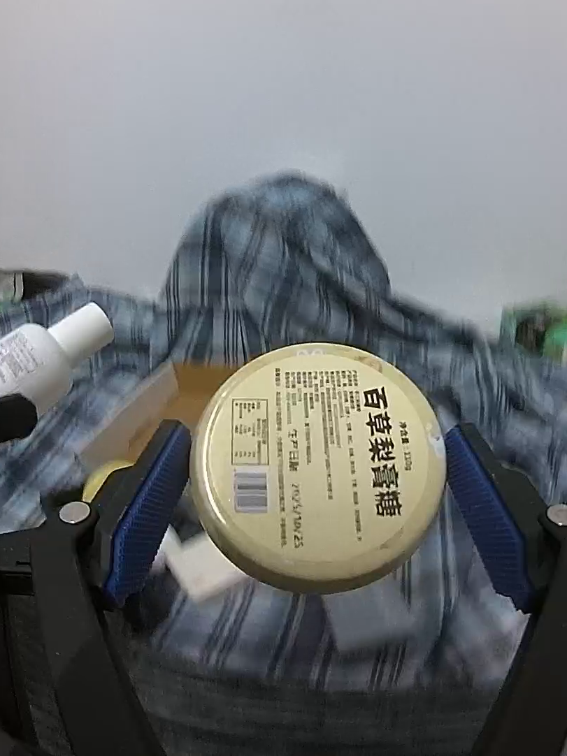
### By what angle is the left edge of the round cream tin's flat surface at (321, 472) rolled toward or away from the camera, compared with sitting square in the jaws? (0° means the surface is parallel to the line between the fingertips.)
0 deg

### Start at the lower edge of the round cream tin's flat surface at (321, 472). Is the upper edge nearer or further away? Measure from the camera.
further away

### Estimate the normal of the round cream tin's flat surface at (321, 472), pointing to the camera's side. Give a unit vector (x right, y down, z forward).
(-0.05, -0.42, -0.91)

